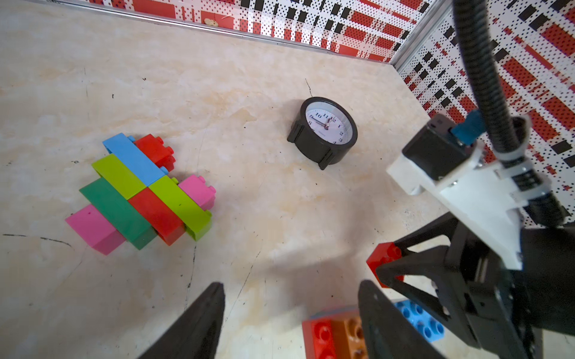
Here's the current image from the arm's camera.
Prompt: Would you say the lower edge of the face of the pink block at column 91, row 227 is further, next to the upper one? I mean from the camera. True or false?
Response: False.

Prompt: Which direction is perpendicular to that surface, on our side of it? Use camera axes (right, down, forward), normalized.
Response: [0.33, -0.47, -0.82]

